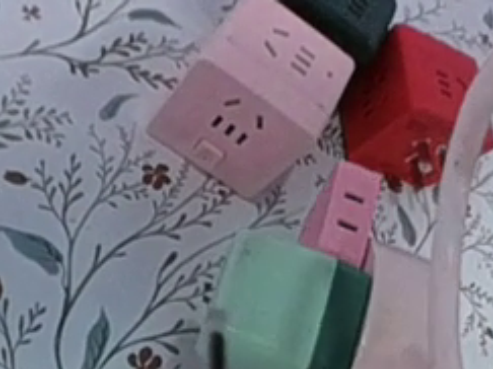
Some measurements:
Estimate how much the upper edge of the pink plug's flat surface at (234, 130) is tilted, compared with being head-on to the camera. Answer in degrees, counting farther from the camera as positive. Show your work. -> Normal (right, down, forward): [-0.33, 0.68, -0.66]
Result: -41
